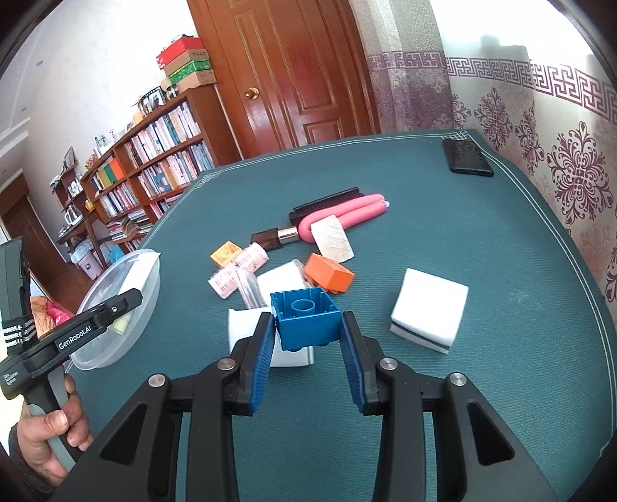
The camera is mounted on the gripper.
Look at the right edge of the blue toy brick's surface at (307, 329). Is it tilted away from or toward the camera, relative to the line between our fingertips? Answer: away from the camera
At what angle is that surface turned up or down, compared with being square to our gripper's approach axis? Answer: 2 deg down
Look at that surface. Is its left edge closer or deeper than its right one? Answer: closer
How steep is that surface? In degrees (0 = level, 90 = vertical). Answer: 67 deg
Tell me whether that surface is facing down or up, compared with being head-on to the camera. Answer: down
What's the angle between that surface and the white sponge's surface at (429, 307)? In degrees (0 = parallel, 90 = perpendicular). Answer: 65 deg
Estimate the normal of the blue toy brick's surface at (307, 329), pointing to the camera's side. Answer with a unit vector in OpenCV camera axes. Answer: x=0.19, y=0.25, z=-0.95
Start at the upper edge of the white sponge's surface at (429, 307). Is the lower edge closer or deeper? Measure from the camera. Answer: closer
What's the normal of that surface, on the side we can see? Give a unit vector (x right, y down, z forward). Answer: x=-0.32, y=-0.66, z=-0.68
